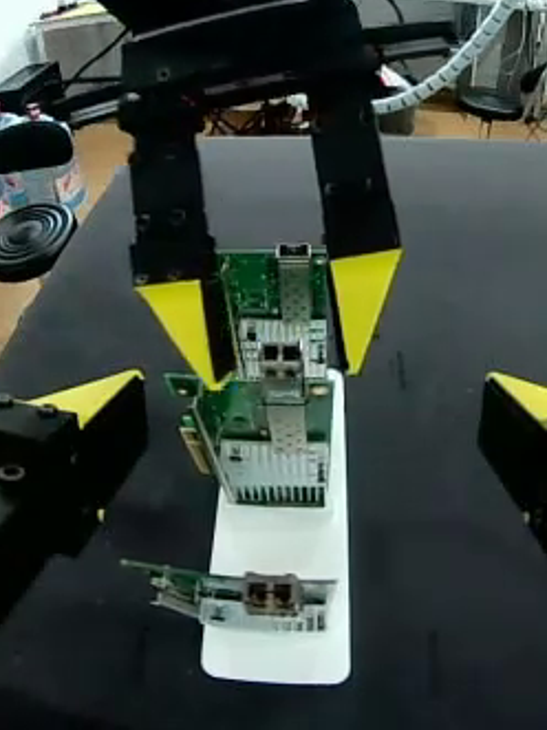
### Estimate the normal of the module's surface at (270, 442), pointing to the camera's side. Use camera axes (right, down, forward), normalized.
[-0.03, 0.78, -0.63]

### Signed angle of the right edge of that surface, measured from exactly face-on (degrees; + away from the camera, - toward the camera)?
-3

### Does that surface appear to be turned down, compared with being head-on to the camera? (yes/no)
Yes

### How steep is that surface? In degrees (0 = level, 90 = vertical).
87°

